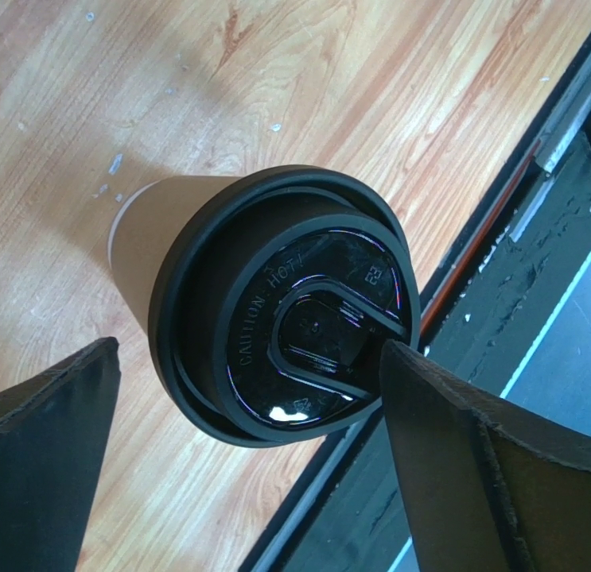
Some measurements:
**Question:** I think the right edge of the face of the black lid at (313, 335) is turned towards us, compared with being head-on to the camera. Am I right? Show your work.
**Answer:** Normal (right, down, forward): [0.51, 0.25, -0.82]
Result: No

